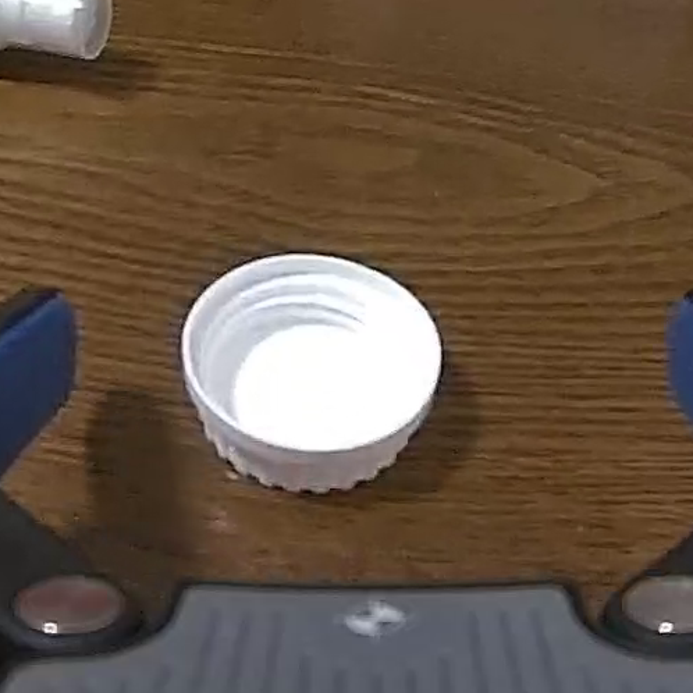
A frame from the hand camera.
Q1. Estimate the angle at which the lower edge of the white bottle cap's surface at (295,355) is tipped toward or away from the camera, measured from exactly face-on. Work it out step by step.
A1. Normal (right, down, forward): (0.02, -0.57, -0.82)
Result: toward by 34°

